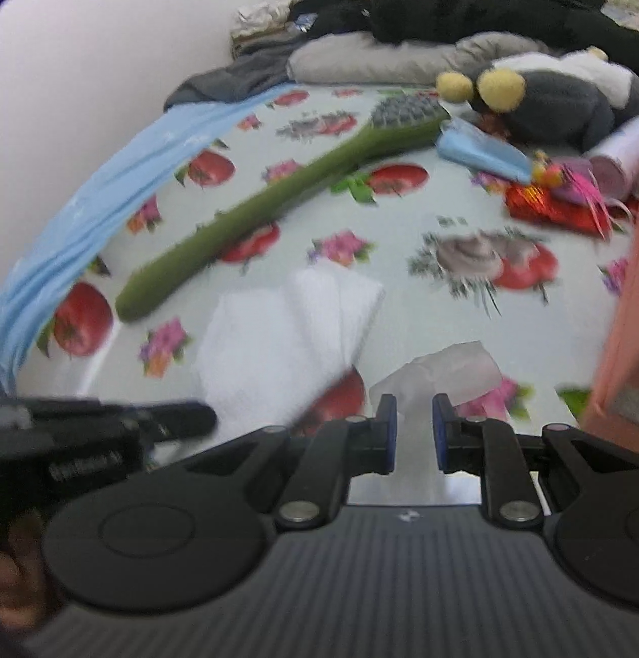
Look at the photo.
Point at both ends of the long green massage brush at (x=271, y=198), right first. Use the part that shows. (x=443, y=105) and (x=118, y=316)
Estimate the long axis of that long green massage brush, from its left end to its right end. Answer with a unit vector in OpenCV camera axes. x=0.74, y=-0.63, z=0.22
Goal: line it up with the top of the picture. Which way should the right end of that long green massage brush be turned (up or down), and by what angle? turn it down by 33 degrees
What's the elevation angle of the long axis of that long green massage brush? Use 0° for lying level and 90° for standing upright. 1 degree
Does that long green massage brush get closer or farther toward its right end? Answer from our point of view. farther
